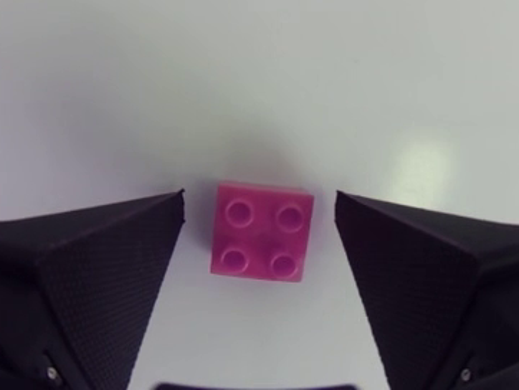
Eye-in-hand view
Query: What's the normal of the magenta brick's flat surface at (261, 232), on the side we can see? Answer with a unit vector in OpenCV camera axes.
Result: (0.00, 0.14, -0.99)
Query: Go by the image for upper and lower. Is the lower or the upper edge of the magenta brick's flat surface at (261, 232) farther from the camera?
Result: the lower edge
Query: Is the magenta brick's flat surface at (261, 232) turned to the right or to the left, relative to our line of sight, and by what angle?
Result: 0°
